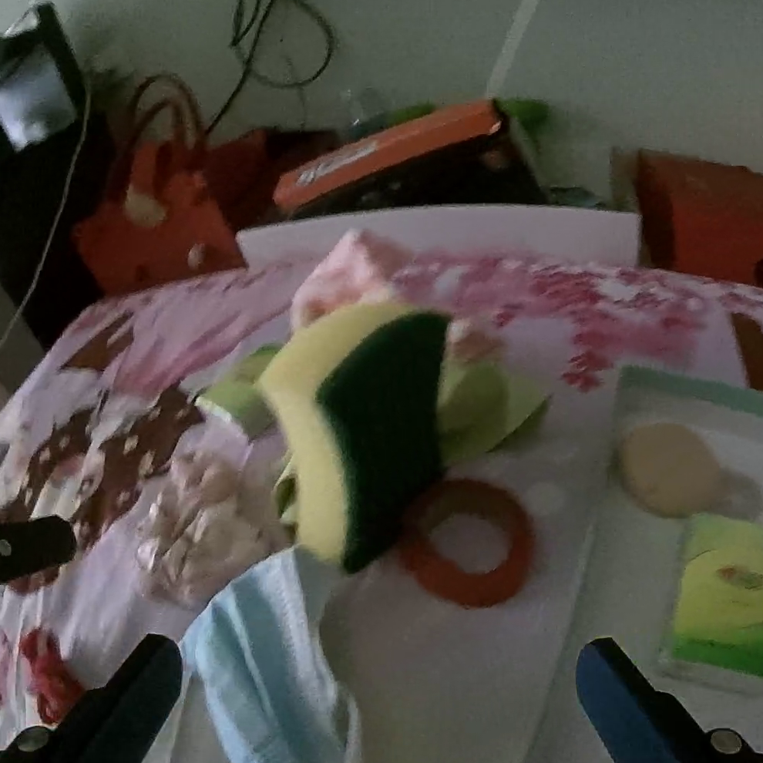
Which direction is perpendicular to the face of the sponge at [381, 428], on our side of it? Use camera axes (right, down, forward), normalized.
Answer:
x=0.79, y=0.26, z=-0.55
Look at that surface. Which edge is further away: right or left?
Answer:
right
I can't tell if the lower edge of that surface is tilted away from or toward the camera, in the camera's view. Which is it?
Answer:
away
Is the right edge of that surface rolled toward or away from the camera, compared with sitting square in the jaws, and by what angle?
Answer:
52 degrees away
